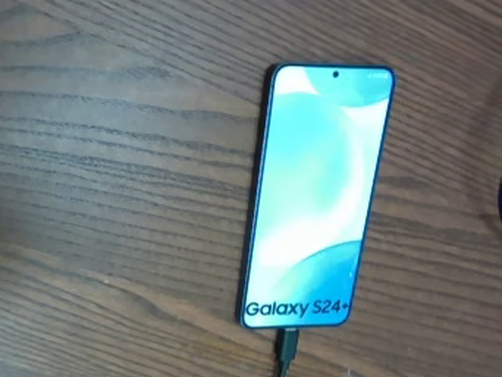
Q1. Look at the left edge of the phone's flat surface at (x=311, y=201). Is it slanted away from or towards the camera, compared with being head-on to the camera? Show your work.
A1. Normal (right, down, forward): [0.49, 0.12, -0.87]
Result: Towards

